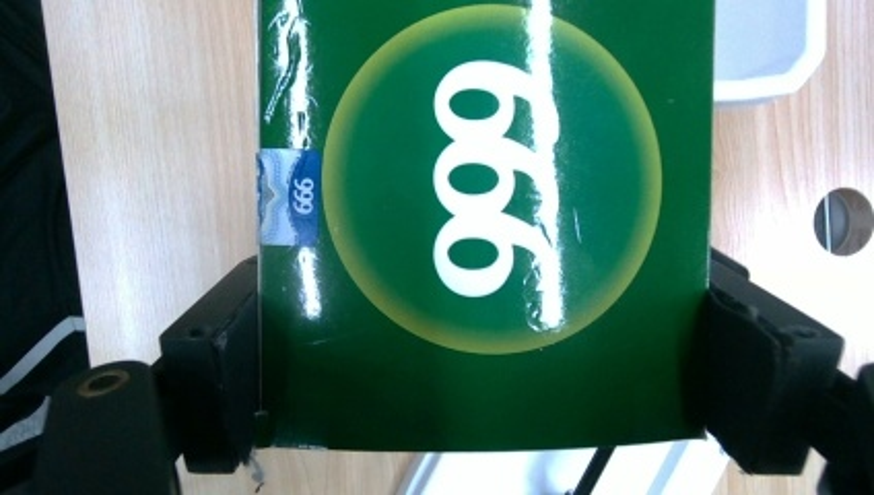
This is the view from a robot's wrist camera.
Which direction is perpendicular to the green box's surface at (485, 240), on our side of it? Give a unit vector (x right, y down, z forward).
x=0.03, y=0.07, z=-1.00
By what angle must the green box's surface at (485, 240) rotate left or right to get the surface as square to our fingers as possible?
turn it 1 degree left
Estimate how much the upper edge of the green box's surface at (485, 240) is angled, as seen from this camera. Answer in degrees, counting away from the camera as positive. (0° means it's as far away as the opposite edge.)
-3
